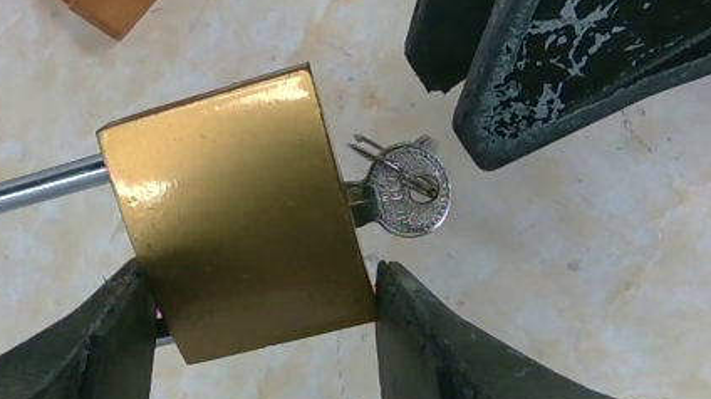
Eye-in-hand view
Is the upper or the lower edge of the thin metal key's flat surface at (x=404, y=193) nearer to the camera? the upper edge
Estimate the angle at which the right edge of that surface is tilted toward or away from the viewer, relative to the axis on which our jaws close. 2° toward the viewer
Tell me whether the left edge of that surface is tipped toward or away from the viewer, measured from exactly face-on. toward the viewer
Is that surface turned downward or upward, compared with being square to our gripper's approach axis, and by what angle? 39° upward
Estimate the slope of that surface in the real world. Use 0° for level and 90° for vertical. 31°
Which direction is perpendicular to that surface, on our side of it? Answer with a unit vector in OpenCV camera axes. (0.08, 0.20, -0.98)
